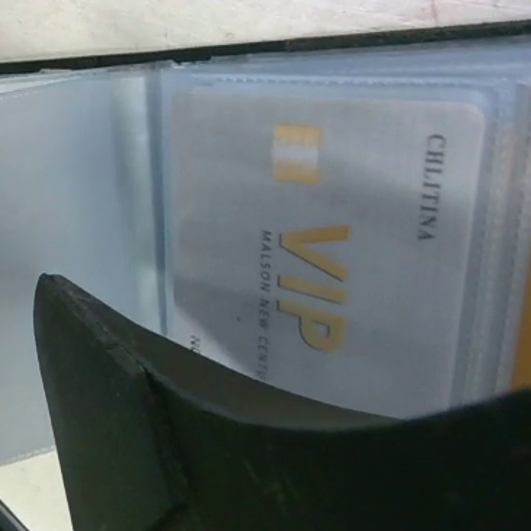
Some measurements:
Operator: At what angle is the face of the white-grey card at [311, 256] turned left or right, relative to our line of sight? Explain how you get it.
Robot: Normal (right, down, forward): (-0.44, 0.26, -0.86)
Result: Left by 24 deg.
